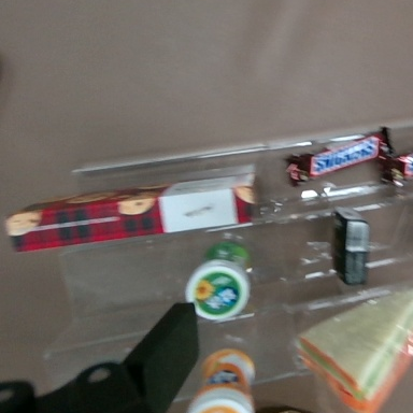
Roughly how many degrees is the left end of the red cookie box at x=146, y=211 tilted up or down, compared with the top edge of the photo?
Down by 8 degrees

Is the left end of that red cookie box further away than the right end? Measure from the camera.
Yes

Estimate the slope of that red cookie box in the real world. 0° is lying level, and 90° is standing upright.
0 degrees

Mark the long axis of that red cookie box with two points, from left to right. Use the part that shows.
x=6, y=231 and x=257, y=195

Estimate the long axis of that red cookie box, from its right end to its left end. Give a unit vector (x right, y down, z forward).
[-0.98, 0.13, 0.16]

